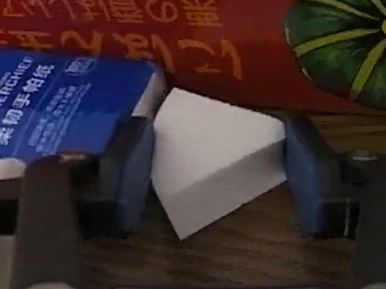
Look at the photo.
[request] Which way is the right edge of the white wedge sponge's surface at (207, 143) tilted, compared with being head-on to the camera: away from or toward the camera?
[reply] toward
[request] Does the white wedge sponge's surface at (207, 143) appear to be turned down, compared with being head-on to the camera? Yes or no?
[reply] no
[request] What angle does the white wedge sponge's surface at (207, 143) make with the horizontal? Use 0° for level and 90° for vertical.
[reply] 1 degree
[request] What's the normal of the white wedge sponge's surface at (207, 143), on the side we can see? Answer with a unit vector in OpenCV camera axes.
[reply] (-0.24, -0.60, -0.77)
